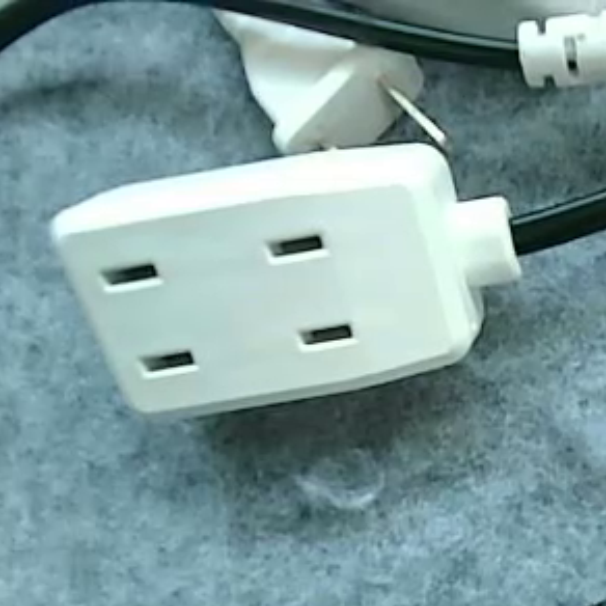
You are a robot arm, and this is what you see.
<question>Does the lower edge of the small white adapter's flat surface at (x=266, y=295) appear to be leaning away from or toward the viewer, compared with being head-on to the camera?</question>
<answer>Away.</answer>
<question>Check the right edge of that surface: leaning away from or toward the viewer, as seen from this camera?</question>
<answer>Toward.</answer>
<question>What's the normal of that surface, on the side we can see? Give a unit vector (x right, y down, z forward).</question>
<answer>x=-0.30, y=0.30, z=-0.91</answer>
